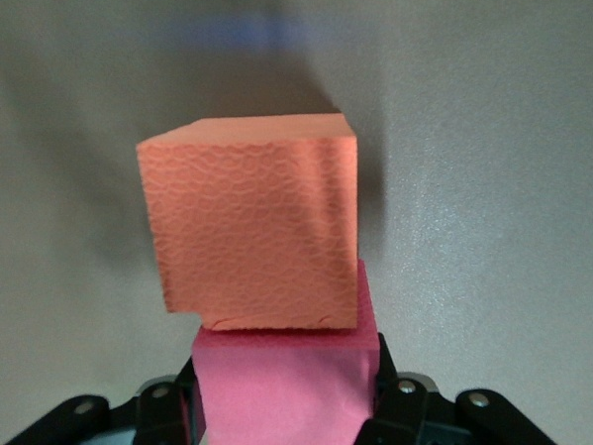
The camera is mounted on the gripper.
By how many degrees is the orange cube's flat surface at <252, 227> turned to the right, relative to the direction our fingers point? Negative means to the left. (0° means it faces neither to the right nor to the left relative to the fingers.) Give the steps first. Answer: Normal (right, down, forward): (-0.06, 0.33, -0.94)
Fingers: (0.05, -0.15, 0.99)
Result: -1
